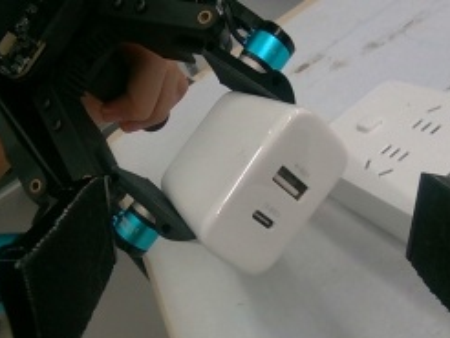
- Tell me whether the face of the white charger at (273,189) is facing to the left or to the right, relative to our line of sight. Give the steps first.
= Normal (right, down, forward): [0.25, 0.21, -0.95]
Result: to the right
